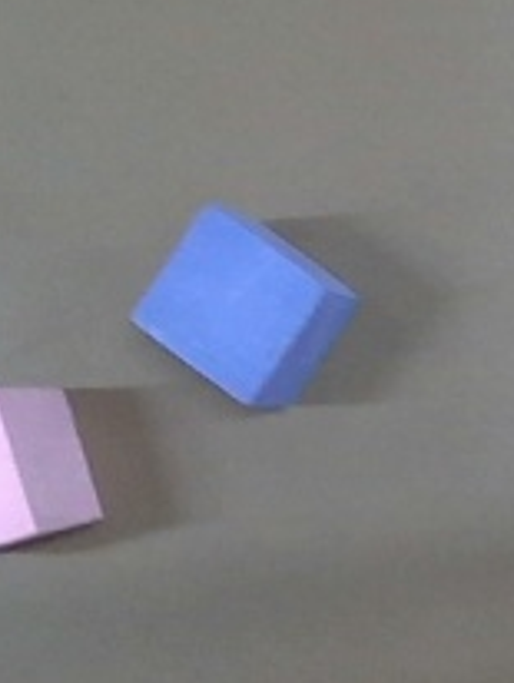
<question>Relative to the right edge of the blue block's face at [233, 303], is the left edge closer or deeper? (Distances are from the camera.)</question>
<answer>Deeper</answer>
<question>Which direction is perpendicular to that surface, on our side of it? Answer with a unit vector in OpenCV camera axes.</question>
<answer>x=-0.34, y=0.02, z=-0.94</answer>
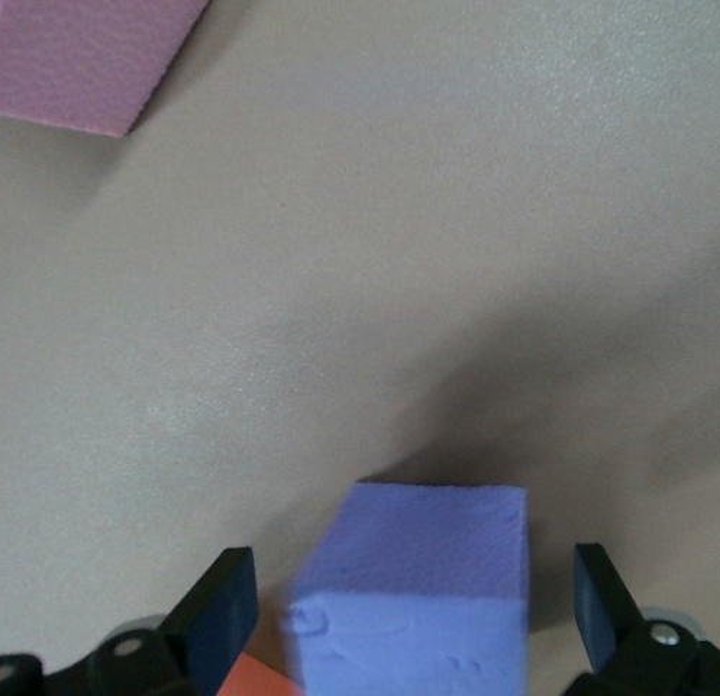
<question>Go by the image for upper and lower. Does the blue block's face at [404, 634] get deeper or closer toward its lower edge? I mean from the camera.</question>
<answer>Deeper</answer>
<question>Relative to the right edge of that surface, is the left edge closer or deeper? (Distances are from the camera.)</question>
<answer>Deeper</answer>
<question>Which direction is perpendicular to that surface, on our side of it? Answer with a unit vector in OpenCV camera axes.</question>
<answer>x=-0.28, y=0.21, z=-0.94</answer>
